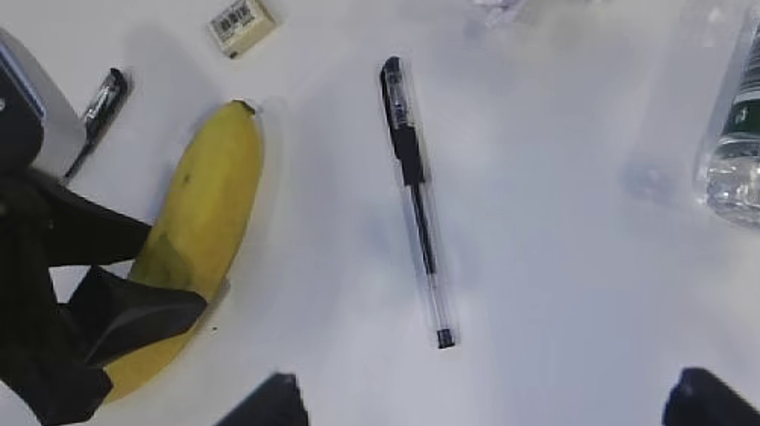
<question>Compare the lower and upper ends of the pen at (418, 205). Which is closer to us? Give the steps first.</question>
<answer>Ends: upper (389, 58); lower (446, 348)
Axis, lower to upper (right, down, forward): [-0.18, -0.97, 0.18]
Result: Lower.</answer>
